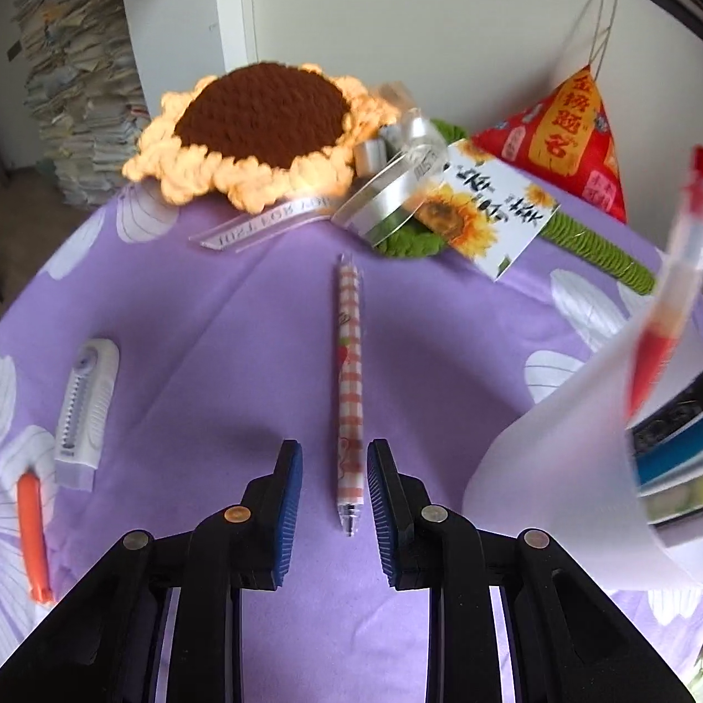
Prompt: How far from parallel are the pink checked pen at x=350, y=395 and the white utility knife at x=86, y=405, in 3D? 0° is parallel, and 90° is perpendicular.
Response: 2°

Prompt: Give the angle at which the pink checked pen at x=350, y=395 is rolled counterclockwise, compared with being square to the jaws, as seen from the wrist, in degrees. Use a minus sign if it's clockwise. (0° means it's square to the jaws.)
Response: -1

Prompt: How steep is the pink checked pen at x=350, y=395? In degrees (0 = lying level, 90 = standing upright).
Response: 0°

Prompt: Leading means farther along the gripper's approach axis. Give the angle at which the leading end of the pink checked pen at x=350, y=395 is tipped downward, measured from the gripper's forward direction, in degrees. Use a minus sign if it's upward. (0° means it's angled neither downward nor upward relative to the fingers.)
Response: -47

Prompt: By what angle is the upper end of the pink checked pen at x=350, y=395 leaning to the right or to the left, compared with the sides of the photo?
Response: 0°

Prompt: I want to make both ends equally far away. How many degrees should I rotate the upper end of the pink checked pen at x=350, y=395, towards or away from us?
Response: Turn it towards us by 28°

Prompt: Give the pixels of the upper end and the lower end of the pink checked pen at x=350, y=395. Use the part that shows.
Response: x=348, y=254 and x=350, y=535

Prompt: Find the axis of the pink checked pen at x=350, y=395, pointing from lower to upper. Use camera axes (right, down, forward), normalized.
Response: [-0.01, -0.86, 0.50]

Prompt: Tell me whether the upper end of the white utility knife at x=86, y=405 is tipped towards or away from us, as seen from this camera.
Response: Away

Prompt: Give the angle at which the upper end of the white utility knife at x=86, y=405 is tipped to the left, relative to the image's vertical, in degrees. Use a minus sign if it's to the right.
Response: -13

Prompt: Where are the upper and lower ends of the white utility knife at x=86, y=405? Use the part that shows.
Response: x=105, y=338 and x=74, y=473

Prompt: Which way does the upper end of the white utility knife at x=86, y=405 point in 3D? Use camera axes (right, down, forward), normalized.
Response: [-0.04, -0.87, 0.50]

